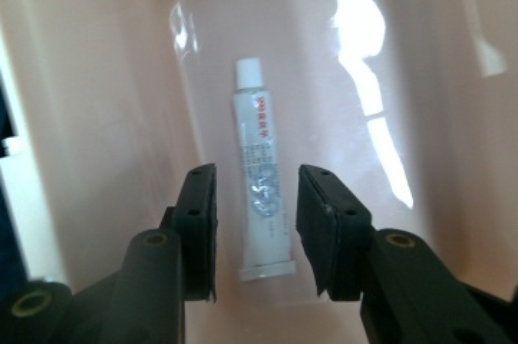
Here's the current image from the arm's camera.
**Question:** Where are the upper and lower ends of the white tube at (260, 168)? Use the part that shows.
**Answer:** (247, 58) and (273, 278)

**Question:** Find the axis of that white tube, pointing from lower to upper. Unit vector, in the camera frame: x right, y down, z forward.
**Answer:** [-0.12, -0.99, -0.12]

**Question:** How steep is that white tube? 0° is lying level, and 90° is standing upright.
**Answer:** 0°.

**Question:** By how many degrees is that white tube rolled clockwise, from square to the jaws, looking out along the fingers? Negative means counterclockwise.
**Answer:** -8

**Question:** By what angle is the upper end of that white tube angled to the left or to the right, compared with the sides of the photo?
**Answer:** 7° to the left.

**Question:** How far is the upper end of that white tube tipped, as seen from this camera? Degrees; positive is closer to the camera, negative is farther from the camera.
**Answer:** 7

